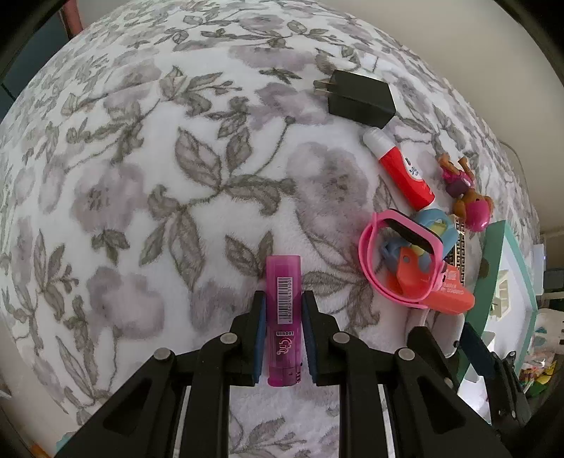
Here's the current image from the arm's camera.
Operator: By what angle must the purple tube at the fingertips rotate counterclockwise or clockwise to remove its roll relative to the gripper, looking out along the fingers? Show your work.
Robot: Ends: upper <281, 255>; lower <285, 386>
Axis, lower to upper (right, down, forward): [-0.02, -0.99, 0.17]
Fingers: [-0.02, -0.21, 0.98]
Result: turn it clockwise by 2 deg
